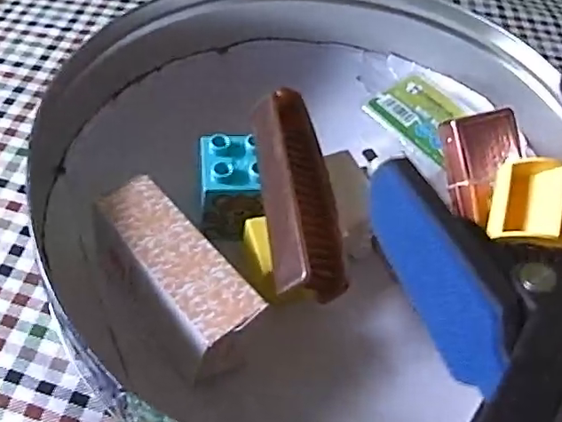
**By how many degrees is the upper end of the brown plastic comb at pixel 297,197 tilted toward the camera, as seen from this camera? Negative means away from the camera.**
-32

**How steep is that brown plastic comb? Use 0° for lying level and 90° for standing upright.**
6°

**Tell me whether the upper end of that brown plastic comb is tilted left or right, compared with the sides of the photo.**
left

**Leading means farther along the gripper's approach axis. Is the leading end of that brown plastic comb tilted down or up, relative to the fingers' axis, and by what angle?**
up by 23°

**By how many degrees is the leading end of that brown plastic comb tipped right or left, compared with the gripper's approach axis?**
right by 1°

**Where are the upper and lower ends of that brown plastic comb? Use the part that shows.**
274,90 and 316,304

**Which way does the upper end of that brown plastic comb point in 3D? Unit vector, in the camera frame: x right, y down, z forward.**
[-0.16, -0.86, 0.49]

